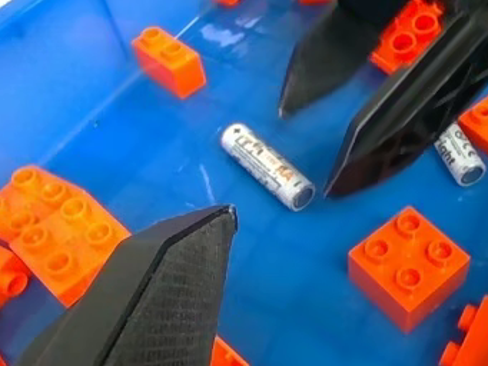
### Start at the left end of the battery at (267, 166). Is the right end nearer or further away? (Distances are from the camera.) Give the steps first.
Ends: right (309, 202); left (225, 129)
Axis, left to right (right, down, forward): (0.57, 0.54, -0.62)
Result: nearer

